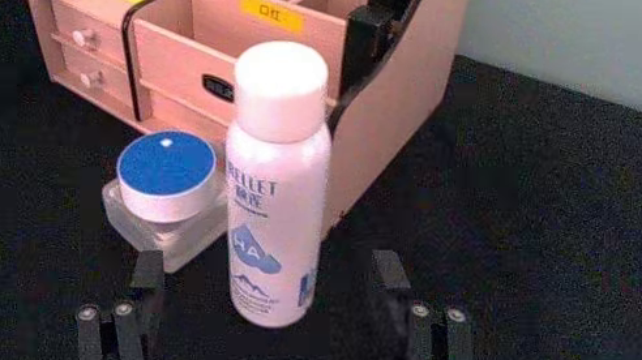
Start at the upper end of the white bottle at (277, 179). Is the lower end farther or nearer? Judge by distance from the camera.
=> Farther.
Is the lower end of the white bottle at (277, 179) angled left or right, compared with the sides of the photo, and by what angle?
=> 4 degrees left.
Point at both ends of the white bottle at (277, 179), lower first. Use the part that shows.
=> (267, 326) and (286, 42)
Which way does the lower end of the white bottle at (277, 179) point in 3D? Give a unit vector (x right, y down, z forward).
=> (-0.10, 0.76, 0.64)
